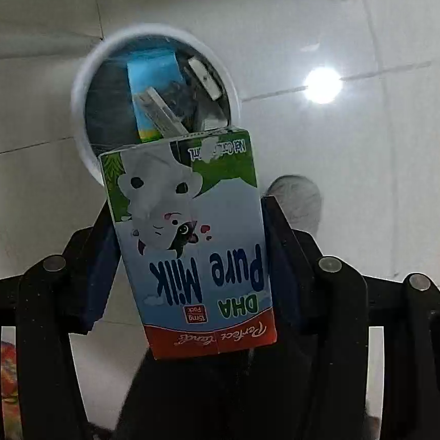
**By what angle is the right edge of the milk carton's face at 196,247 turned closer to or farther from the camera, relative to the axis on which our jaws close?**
Closer by 2°.

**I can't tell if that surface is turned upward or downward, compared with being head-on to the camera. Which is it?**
Down.

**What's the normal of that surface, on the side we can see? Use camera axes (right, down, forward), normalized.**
[0.07, 0.23, -0.97]

